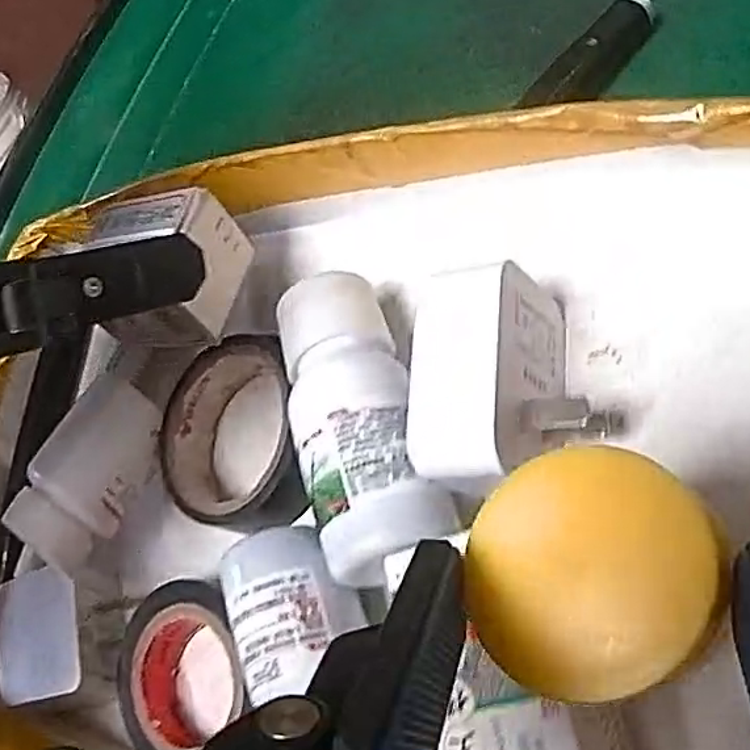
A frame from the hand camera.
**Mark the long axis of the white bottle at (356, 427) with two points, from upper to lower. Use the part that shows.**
(324, 273) and (395, 580)

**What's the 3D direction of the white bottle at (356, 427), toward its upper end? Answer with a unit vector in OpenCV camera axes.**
x=-0.20, y=-0.81, z=0.56

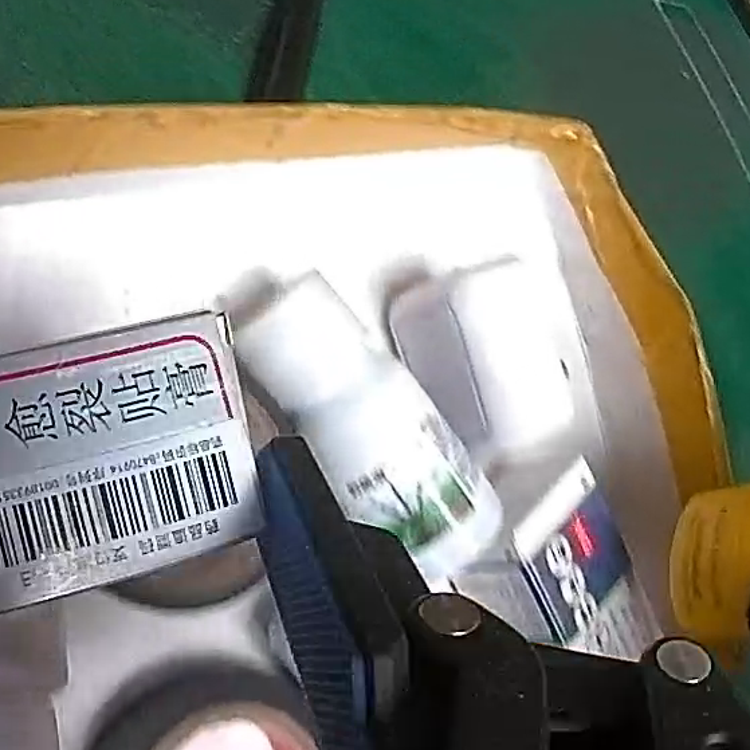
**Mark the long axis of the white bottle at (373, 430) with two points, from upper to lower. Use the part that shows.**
(265, 301) and (478, 560)

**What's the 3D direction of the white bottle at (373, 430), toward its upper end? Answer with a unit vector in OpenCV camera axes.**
x=-0.64, y=-0.76, z=-0.11

